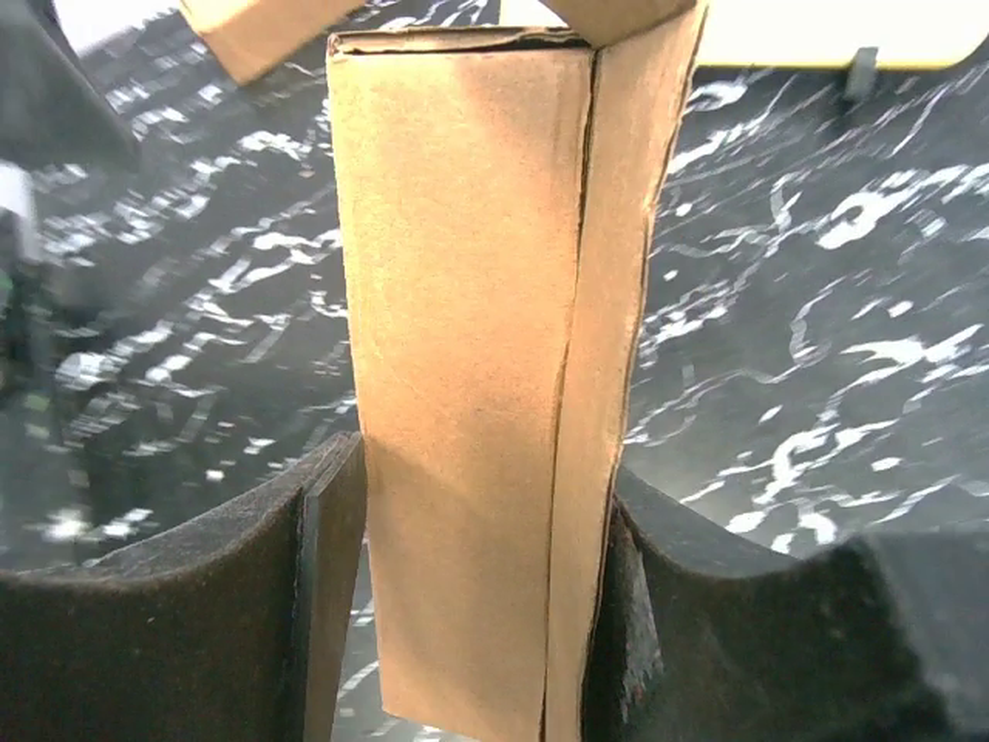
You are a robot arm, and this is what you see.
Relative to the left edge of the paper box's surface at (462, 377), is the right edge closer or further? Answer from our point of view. closer
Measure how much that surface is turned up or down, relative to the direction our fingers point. up by 27 degrees
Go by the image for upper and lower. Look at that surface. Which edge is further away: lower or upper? the lower edge
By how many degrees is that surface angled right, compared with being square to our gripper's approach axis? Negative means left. -21
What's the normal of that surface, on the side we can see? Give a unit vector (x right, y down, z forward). x=-0.30, y=0.36, z=-0.88
